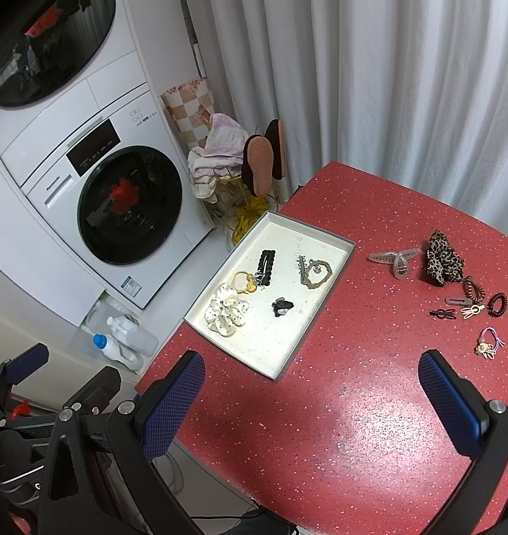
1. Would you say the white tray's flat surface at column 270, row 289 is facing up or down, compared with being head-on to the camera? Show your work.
Normal (right, down, forward): (-0.25, -0.54, -0.80)
Result: up
